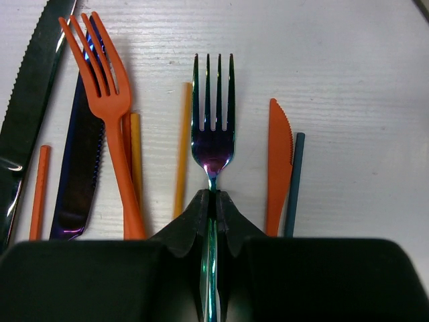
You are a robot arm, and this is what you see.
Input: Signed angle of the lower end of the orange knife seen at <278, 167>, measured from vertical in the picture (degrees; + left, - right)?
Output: 4
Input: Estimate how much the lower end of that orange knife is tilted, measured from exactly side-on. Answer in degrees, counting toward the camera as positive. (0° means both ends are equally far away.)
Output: -12
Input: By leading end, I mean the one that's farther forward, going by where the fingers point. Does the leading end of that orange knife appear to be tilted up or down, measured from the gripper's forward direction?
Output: Up.
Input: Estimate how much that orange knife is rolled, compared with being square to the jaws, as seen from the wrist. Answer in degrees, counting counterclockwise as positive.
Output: -2
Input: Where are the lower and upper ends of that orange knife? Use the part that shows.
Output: <273, 236> and <282, 98>
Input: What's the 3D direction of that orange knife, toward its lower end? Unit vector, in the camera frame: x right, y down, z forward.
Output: [-0.02, 0.98, 0.18]
